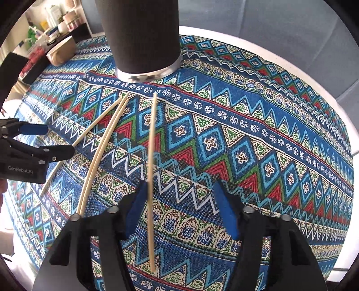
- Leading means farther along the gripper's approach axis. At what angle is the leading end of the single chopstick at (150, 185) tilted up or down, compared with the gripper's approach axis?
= 54° up
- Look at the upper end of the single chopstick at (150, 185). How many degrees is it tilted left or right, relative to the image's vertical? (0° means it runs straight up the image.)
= 1° right
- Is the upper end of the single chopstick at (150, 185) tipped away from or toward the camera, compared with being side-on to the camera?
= away
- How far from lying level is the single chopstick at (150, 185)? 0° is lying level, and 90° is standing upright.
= 0°
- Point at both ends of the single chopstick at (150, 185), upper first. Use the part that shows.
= (155, 93) and (153, 275)
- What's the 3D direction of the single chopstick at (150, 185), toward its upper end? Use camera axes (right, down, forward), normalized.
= [-0.02, -0.93, 0.38]
